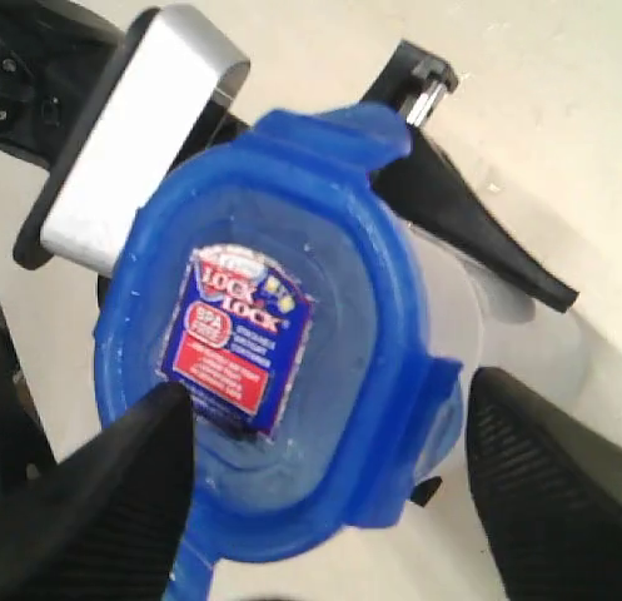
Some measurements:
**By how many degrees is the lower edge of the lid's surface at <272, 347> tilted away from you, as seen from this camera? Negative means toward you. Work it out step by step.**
Normal (right, down, forward): (-0.57, -0.07, -0.82)
Result: -1

